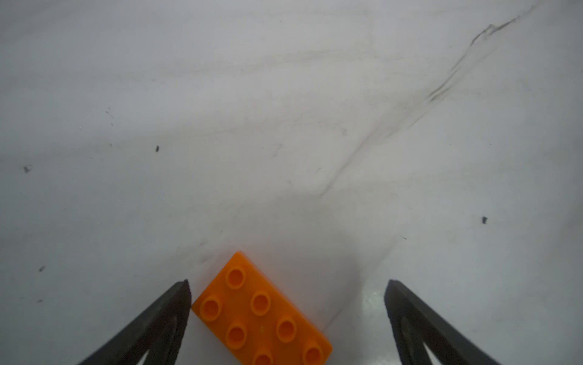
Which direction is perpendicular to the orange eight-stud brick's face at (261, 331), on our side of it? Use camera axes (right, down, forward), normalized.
x=0.11, y=-0.23, z=-0.97
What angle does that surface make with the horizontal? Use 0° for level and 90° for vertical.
1 degree
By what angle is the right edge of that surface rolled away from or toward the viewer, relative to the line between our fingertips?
Away from the viewer by 6 degrees
